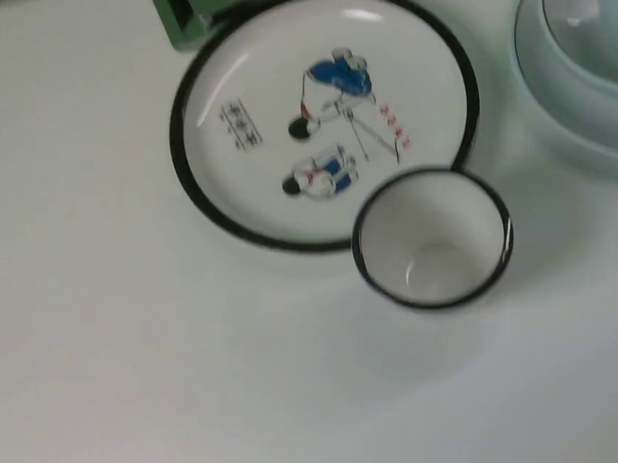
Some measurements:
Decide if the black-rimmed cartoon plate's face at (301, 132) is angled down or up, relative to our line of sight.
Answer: Up
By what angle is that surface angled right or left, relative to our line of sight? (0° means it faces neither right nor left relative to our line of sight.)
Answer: Left by 15°
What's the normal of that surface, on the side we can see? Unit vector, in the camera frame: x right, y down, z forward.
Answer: (-0.23, -0.33, -0.92)
